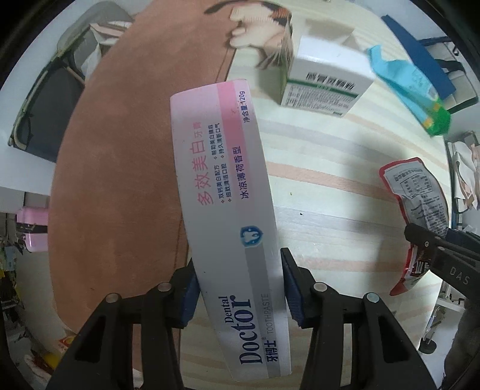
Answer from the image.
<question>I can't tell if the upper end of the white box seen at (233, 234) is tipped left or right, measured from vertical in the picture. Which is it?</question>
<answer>Left.</answer>
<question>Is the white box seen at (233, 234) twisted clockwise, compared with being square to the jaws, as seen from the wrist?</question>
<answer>No.</answer>
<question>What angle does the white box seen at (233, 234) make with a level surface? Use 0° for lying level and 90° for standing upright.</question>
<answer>6 degrees.</answer>
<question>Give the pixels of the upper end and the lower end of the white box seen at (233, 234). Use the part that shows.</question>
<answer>(210, 83) and (262, 380)</answer>
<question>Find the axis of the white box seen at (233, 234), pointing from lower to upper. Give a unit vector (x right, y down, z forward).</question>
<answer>[-0.16, -0.99, 0.01]</answer>
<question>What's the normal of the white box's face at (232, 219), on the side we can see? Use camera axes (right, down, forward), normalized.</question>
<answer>[-0.05, -0.01, -1.00]</answer>
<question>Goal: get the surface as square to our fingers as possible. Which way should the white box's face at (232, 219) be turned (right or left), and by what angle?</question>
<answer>Turn it right by 4 degrees.</answer>
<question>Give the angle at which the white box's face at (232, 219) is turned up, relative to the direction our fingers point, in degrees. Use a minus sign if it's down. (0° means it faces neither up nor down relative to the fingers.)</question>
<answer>13</answer>
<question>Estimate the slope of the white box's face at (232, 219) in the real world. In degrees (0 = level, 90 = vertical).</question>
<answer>6 degrees.</answer>
